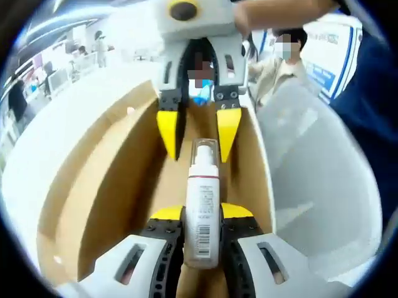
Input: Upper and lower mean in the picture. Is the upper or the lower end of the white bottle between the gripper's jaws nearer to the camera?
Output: lower
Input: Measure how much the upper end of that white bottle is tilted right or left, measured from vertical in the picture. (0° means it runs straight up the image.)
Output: 2 degrees right
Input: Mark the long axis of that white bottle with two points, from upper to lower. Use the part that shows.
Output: x=205, y=139 and x=200, y=268
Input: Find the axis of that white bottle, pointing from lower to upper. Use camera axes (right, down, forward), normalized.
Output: x=0.05, y=-0.82, z=0.57
